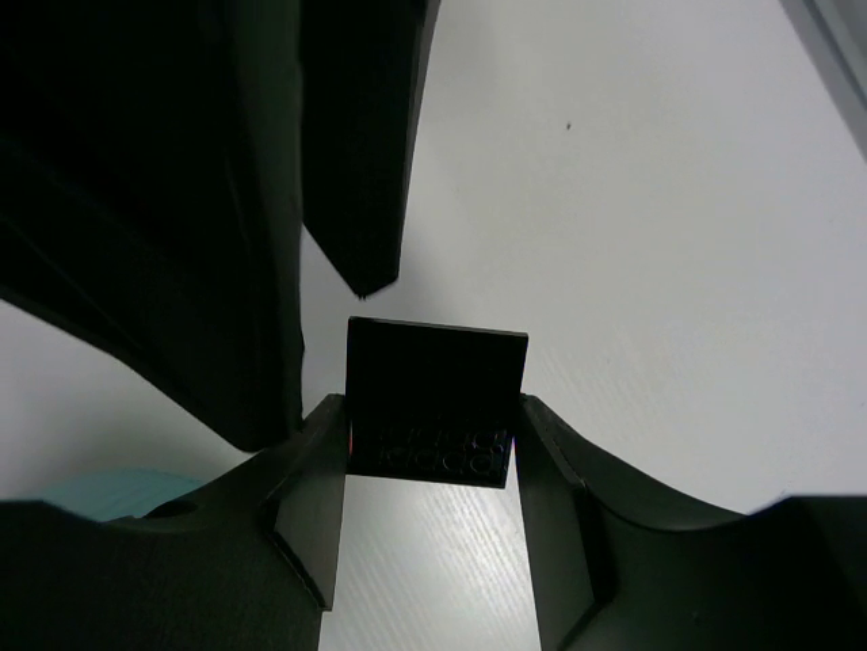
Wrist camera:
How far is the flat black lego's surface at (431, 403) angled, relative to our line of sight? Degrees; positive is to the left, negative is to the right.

1

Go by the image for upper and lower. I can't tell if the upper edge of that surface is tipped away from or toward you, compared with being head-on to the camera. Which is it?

toward me

